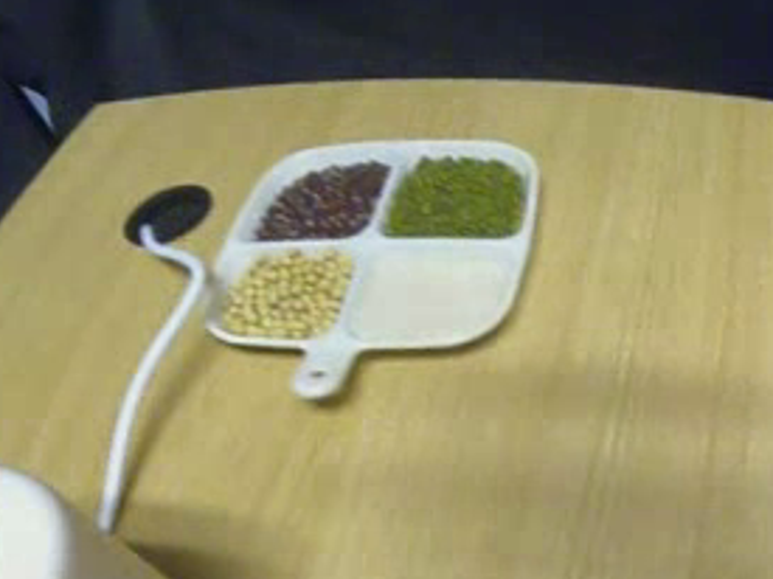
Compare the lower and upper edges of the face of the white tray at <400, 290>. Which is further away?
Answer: The upper edge.
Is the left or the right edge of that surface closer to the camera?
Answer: The right edge.
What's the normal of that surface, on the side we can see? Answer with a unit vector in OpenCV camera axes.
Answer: x=-0.23, y=-0.67, z=-0.71
